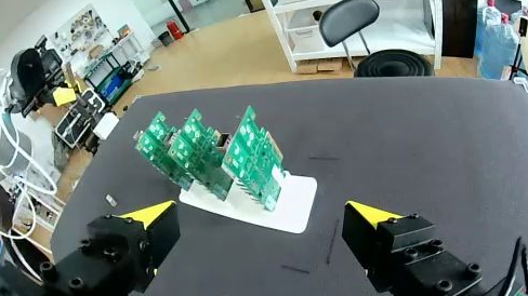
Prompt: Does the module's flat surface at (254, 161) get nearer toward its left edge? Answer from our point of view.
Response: Yes.

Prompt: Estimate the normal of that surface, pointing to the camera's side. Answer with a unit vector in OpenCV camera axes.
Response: [0.87, 0.04, -0.50]

